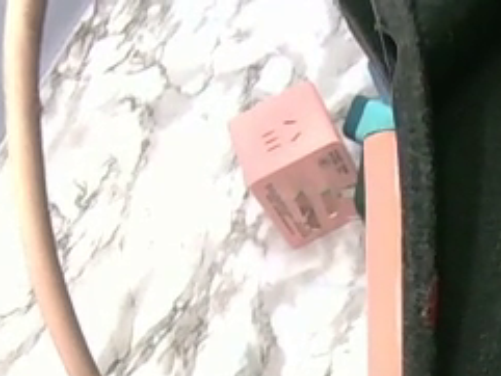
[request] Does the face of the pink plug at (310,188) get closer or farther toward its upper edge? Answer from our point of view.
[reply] closer
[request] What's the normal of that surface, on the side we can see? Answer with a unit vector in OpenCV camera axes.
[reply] x=0.18, y=0.59, z=-0.79
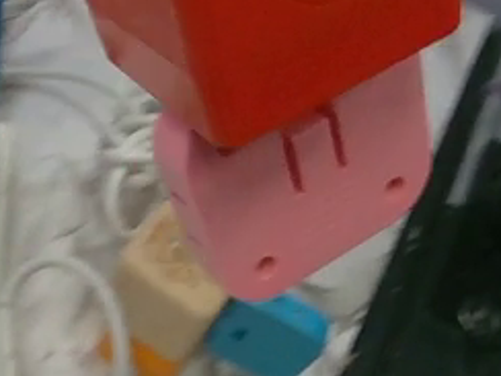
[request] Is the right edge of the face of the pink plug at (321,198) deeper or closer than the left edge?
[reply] deeper
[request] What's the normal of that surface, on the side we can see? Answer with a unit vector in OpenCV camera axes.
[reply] x=0.50, y=0.39, z=-0.78
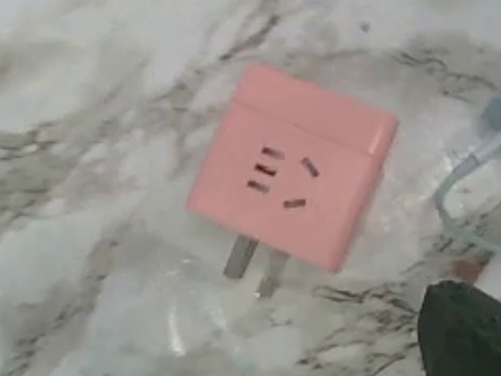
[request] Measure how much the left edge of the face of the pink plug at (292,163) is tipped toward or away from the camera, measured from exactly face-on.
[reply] 6° away from the camera
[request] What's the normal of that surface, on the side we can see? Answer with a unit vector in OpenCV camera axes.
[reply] x=-0.16, y=-0.08, z=-0.98
